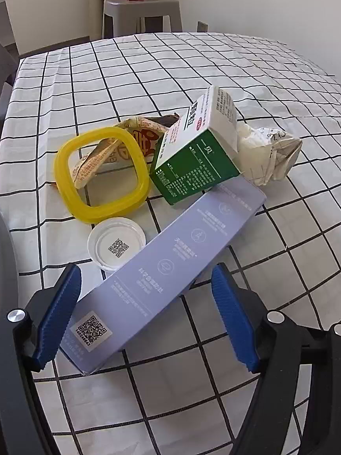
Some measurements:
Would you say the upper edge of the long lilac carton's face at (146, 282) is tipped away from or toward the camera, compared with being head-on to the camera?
Away
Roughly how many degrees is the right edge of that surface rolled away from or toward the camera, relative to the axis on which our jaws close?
1° away
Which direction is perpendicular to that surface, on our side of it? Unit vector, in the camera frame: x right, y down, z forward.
[0.13, -0.46, -0.88]
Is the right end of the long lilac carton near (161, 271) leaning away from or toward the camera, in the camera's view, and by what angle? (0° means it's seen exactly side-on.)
21° away
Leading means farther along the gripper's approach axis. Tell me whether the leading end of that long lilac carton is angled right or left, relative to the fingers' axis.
Right
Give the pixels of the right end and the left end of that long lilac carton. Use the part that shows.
(250, 181) and (65, 354)
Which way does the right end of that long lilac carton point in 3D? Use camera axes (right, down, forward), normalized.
[0.68, -0.61, 0.42]
